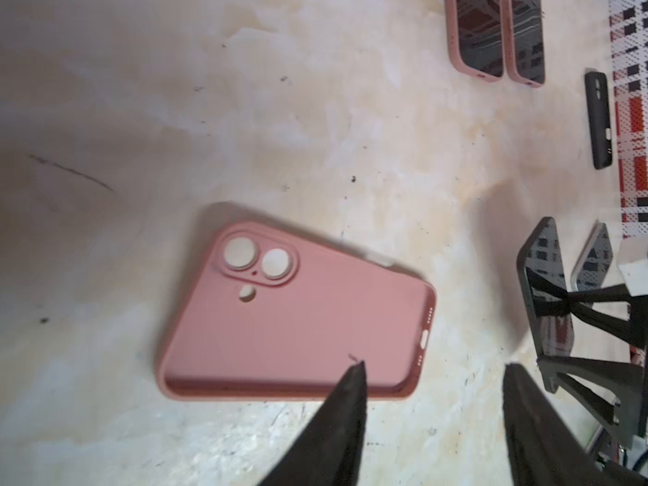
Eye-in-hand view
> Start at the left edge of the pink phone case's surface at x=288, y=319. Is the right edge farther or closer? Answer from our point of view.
Farther.
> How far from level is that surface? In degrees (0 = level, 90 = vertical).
0 degrees.
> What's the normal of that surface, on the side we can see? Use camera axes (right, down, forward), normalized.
(0.43, 0.04, -0.90)
